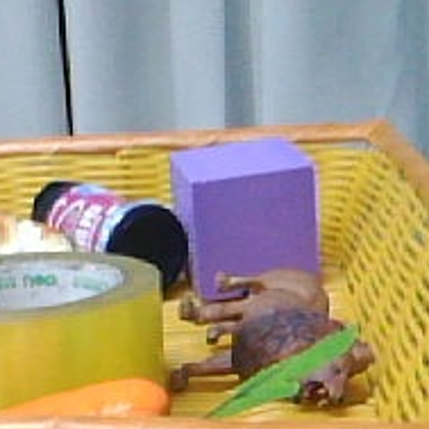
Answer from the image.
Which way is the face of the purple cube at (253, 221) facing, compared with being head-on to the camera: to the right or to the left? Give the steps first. Normal (right, down, forward): x=0.22, y=0.25, z=-0.94
Result: Right.
